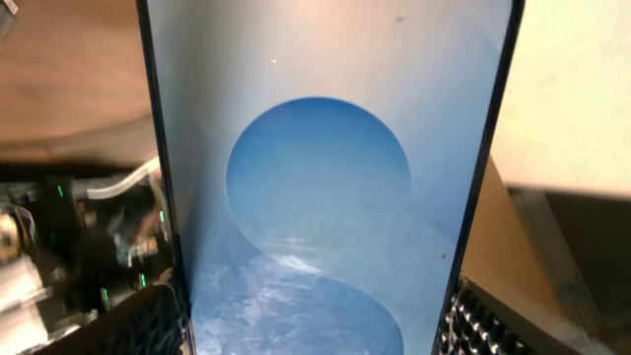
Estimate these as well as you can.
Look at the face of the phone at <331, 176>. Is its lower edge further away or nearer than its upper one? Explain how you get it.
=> Normal (right, down, forward): [-0.04, 0.31, -0.95]
Result: further away
